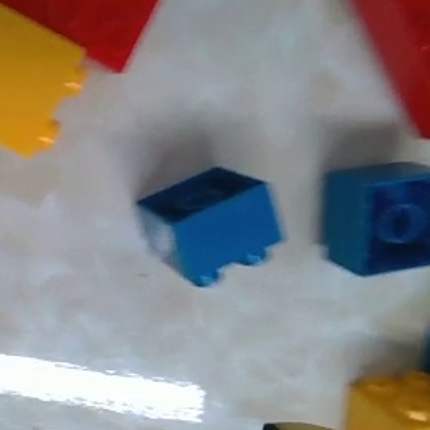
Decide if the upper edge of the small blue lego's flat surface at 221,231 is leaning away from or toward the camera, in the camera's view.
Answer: toward
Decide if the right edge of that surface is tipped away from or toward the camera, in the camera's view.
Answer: away
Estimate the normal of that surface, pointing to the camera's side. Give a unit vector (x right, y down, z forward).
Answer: x=0.43, y=0.27, z=-0.86
